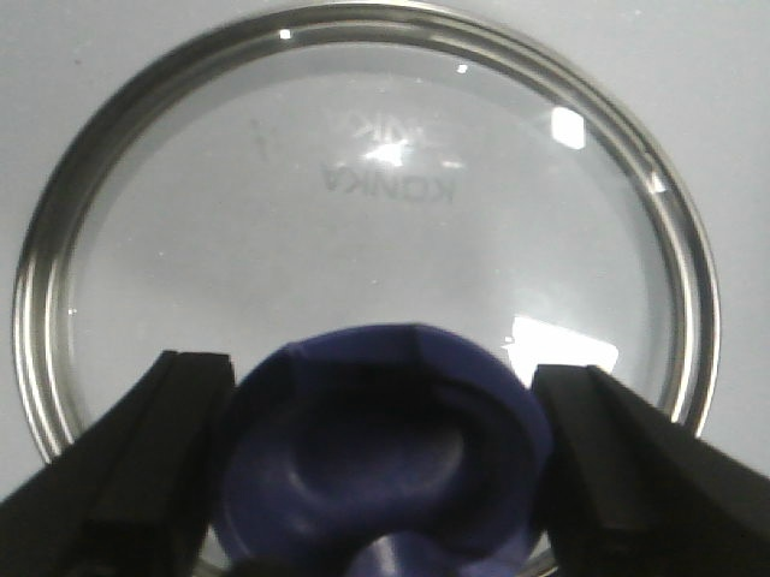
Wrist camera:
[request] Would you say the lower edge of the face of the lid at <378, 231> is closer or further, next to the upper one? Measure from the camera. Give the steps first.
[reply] Normal (right, down, forward): x=0.05, y=0.28, z=-0.96
Result: Further.
